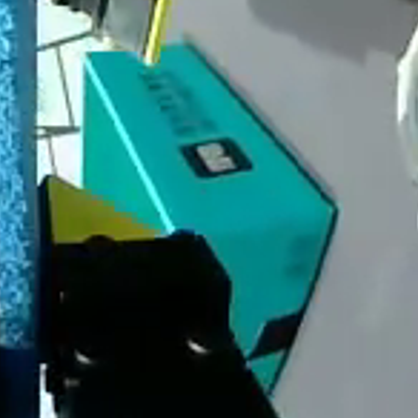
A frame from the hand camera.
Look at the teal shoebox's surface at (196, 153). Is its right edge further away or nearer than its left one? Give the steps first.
Normal (right, down, forward): [0.11, -0.77, -0.63]
Result: Further away
